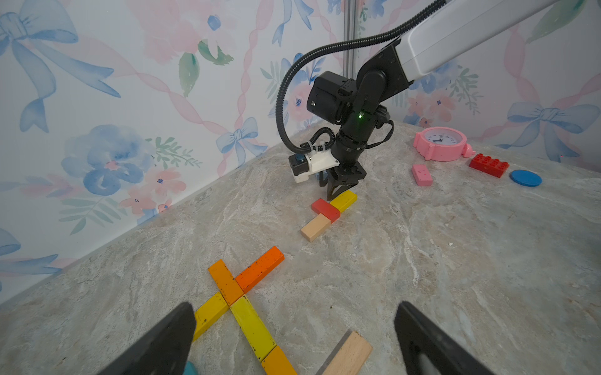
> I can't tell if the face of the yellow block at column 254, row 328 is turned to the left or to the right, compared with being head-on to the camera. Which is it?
left
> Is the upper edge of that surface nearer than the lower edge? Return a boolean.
false
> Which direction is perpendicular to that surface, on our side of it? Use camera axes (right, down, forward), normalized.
[-0.11, -0.75, -0.65]
